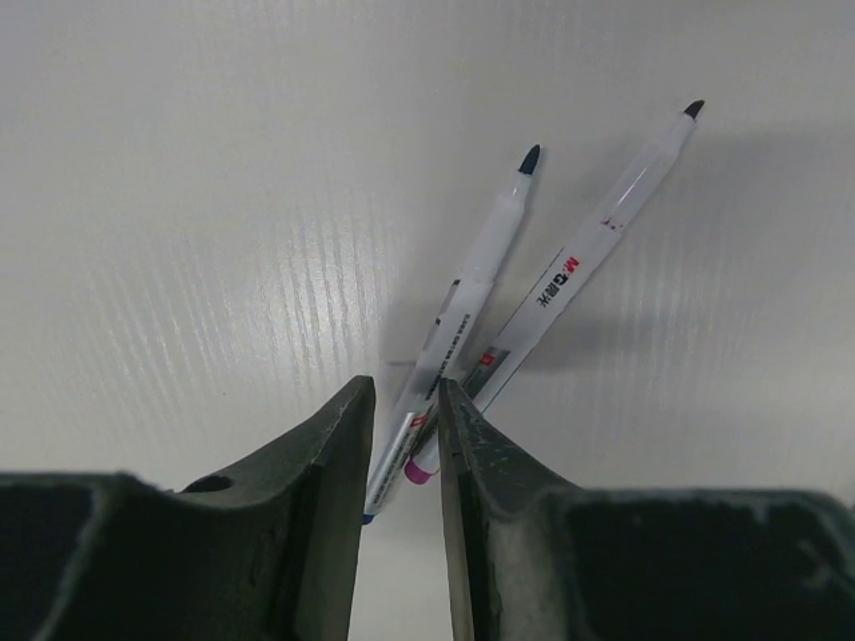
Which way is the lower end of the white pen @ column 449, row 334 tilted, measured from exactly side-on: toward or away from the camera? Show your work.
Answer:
Ends: lower column 359, row 522; upper column 538, row 145
Axis, upper to lower (right, down, forward): [-0.38, 0.85, 0.38]
Result: away from the camera
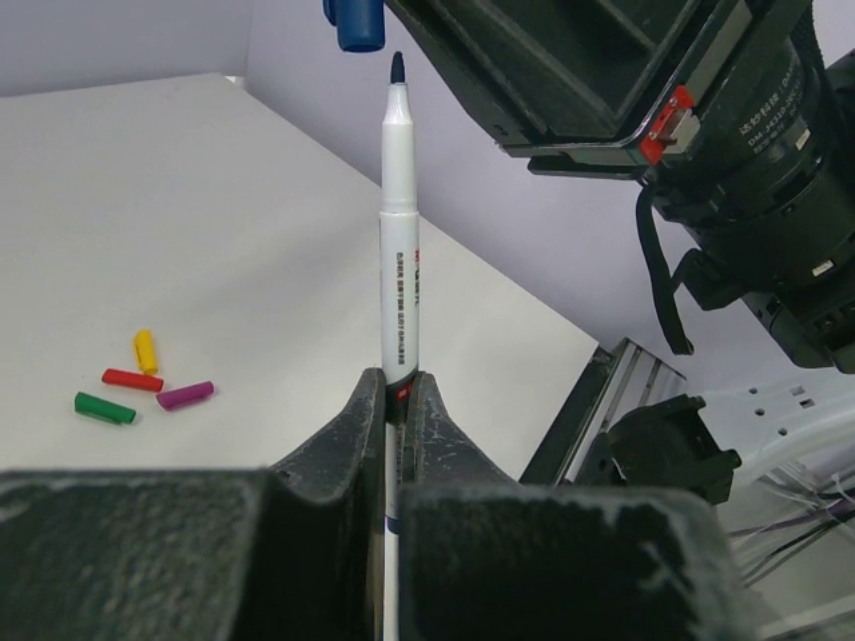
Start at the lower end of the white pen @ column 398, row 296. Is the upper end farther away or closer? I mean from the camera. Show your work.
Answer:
Ends: upper column 402, row 52; lower column 394, row 529
Axis, lower to upper (right, down, forward): [0.03, -0.96, -0.28]
Result: closer
